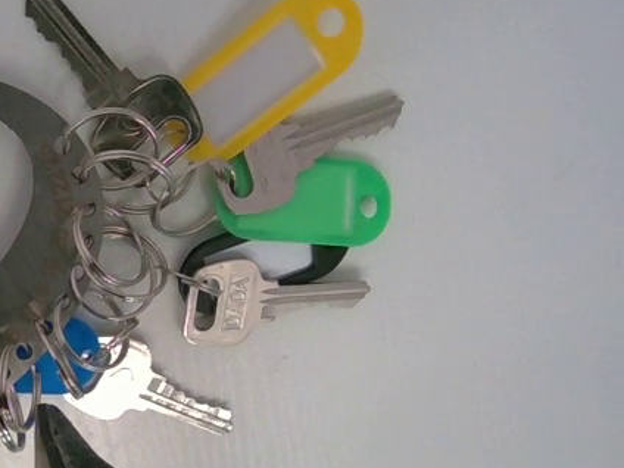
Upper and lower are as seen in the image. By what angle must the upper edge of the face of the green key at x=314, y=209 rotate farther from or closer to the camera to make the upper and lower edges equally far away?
Turn it farther from the camera by 2 degrees
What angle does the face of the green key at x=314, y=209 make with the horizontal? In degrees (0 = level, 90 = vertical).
14 degrees
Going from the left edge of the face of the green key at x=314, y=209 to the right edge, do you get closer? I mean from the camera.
Nope
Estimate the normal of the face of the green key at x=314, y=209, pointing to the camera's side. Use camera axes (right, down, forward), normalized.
[0.36, 0.07, -0.93]
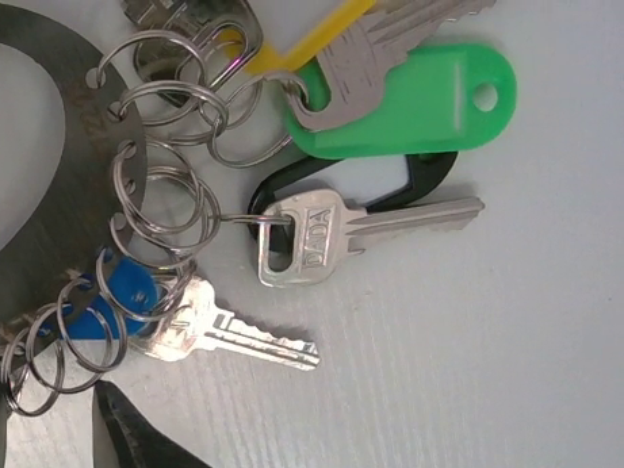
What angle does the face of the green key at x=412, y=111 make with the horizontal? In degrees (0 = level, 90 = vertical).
11 degrees
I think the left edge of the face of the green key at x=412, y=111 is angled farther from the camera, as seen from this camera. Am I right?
Nope
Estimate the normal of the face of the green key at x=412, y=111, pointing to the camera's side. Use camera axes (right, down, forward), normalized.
[0.22, 0.20, -0.95]
